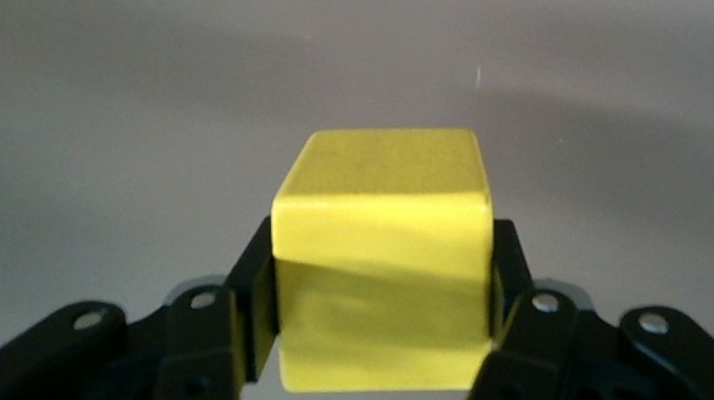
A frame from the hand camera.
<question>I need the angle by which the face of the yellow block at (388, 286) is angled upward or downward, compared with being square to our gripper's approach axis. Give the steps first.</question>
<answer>Normal (right, down, forward): [-0.11, 0.44, -0.89]
Fingers: [0.11, -0.37, 0.92]
Result: 4° down</answer>
